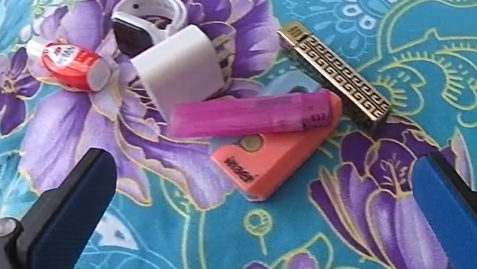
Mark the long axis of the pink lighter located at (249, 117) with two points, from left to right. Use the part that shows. (167, 122) and (331, 109)
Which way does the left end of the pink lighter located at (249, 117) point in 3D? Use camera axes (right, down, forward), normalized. (-0.97, 0.07, 0.22)
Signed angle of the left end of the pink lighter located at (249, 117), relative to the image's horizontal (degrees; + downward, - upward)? 5
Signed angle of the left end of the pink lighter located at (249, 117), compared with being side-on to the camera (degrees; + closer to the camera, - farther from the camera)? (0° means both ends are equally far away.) -11
